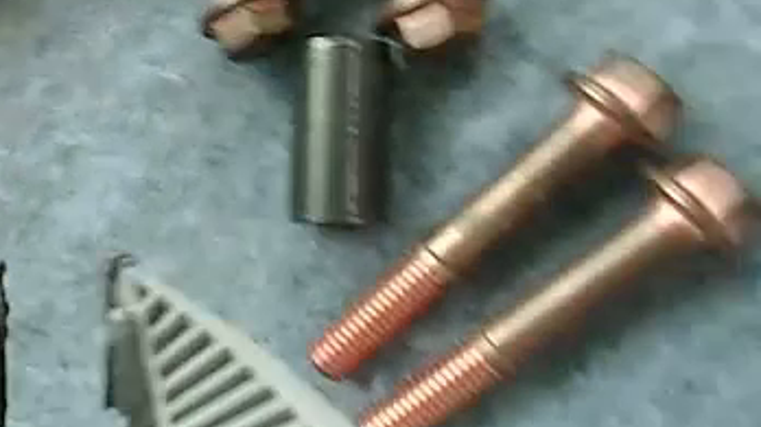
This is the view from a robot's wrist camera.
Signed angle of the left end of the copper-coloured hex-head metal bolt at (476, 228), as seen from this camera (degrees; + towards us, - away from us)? -3
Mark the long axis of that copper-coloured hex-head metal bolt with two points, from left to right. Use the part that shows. (317, 369) and (651, 73)
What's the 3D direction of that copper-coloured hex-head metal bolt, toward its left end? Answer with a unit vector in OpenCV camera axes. x=-0.71, y=0.69, z=0.11
